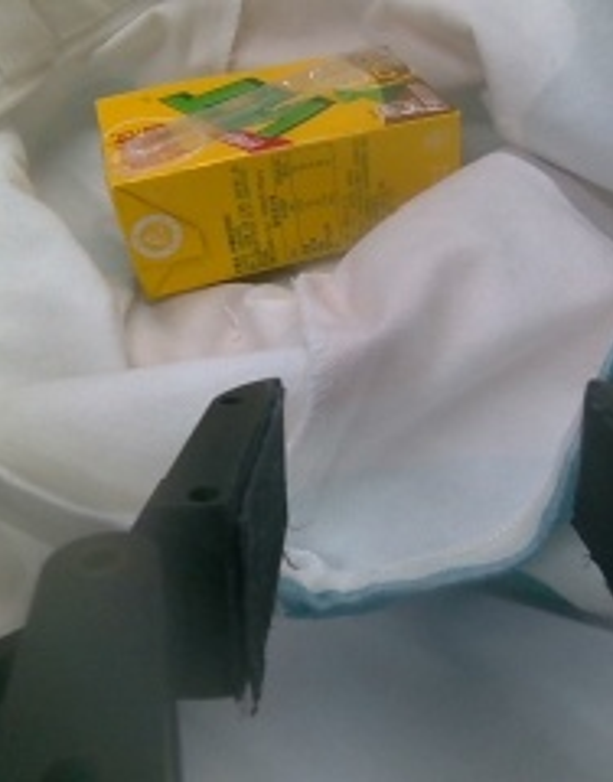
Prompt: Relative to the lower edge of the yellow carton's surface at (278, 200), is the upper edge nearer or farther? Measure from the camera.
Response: Nearer

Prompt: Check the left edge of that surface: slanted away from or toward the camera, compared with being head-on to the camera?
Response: Toward the camera

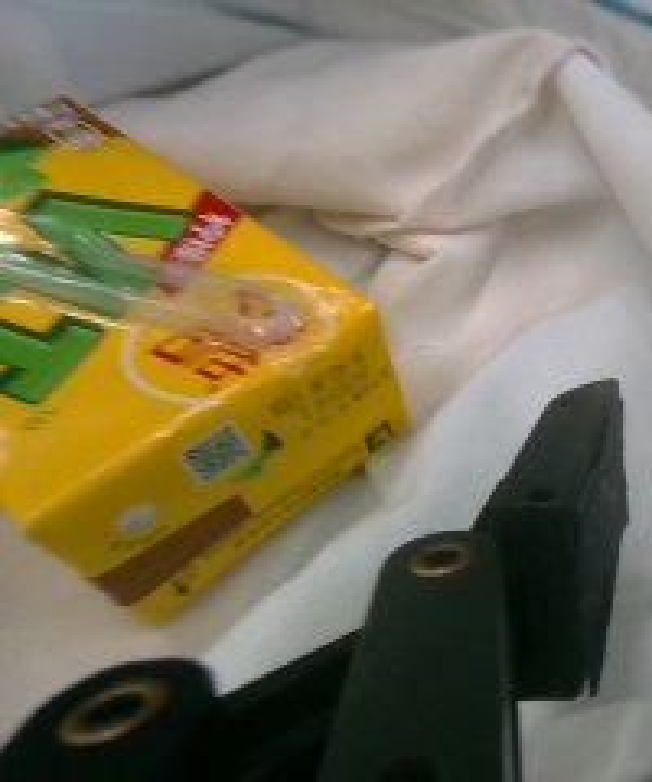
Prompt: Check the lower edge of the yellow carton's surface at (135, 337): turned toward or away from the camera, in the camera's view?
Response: Toward the camera

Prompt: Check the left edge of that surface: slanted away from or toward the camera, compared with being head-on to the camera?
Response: Away from the camera

